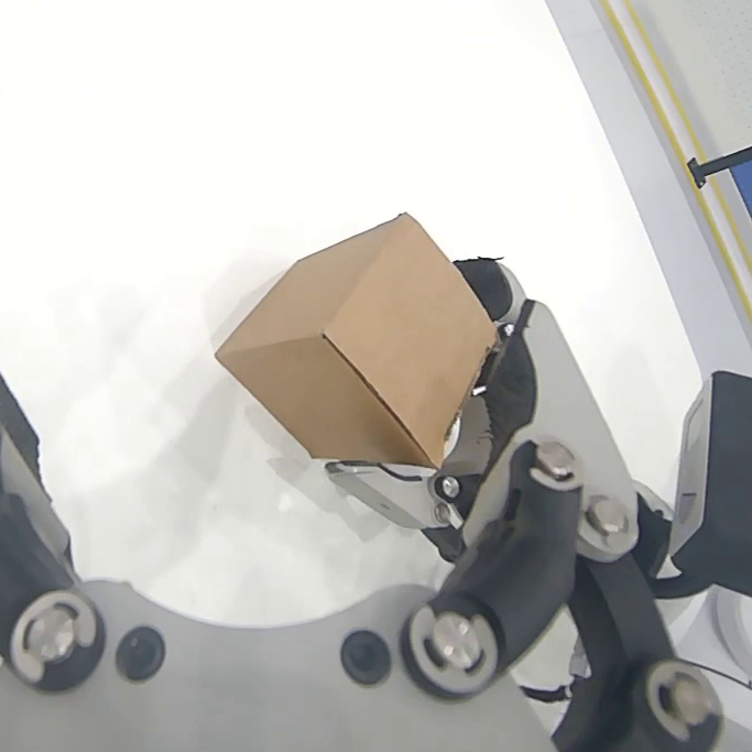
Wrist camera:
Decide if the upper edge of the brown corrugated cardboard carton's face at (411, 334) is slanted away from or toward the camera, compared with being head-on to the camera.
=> away
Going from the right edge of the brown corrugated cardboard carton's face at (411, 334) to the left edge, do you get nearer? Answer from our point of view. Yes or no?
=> yes
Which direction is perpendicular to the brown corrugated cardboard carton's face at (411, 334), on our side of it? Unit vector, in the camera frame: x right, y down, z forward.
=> (0.67, -0.11, -0.73)
